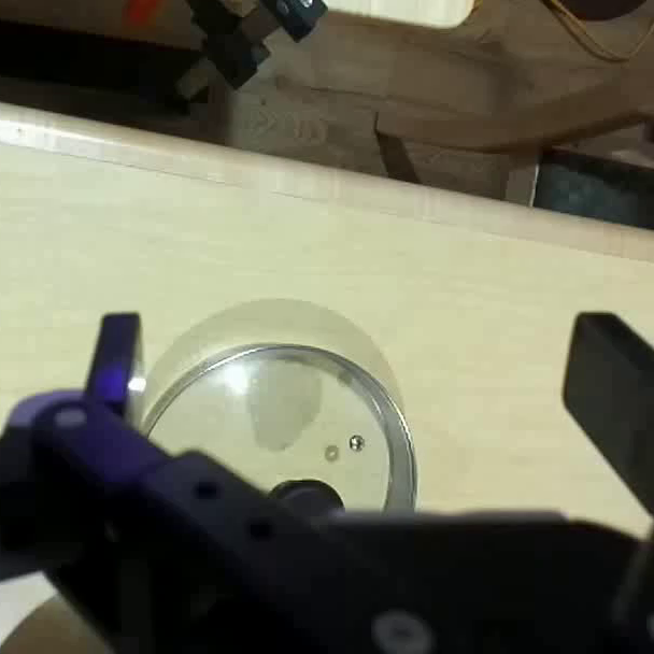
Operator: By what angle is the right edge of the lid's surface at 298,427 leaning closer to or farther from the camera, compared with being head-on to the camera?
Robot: farther from the camera by 21 degrees
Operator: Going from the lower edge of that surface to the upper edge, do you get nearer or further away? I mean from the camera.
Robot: nearer
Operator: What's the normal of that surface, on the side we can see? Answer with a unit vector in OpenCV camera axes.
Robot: x=0.38, y=0.12, z=-0.92
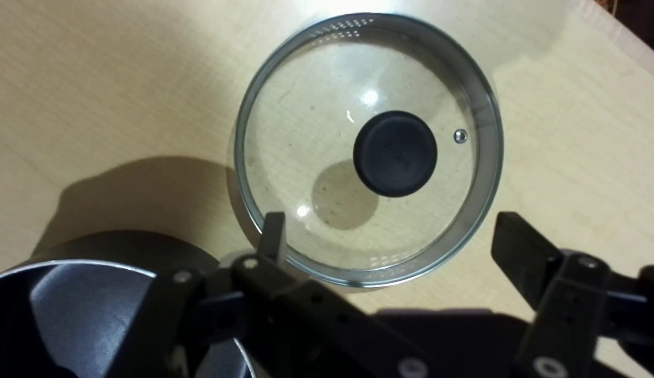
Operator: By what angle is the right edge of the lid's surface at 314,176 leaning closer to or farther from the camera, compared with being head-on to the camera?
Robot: farther from the camera by 7 degrees
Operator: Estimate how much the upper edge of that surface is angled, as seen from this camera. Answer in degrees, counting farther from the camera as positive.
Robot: -3
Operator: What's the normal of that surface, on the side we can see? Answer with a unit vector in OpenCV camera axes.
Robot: x=0.15, y=0.08, z=-0.99
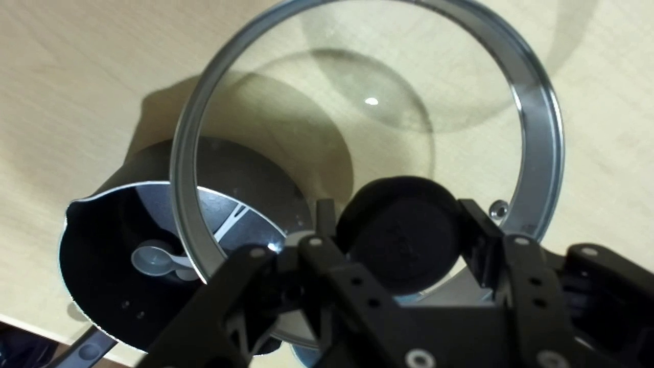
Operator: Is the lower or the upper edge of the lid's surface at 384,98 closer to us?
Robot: the upper edge
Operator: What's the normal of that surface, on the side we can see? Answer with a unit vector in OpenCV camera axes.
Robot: x=0.00, y=0.49, z=-0.87
